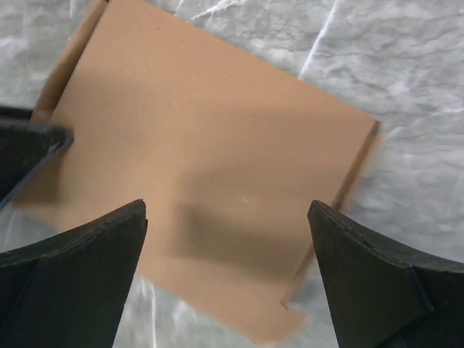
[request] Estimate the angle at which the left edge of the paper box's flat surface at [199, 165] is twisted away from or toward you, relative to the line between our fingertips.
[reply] 2 degrees away
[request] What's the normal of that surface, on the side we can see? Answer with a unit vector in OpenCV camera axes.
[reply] (-0.07, 0.02, -1.00)
